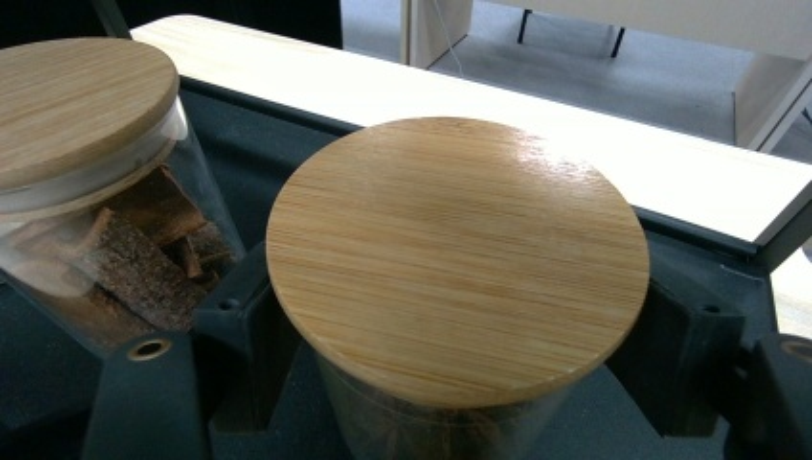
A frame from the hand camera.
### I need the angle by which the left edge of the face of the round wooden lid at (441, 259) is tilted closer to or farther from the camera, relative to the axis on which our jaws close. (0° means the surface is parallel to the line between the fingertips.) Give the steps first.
Normal (right, down, forward): x=0.00, y=-0.69, z=-0.73
Line between the fingertips: x=1.00, y=0.01, z=0.01
Result: Farther by 1 deg

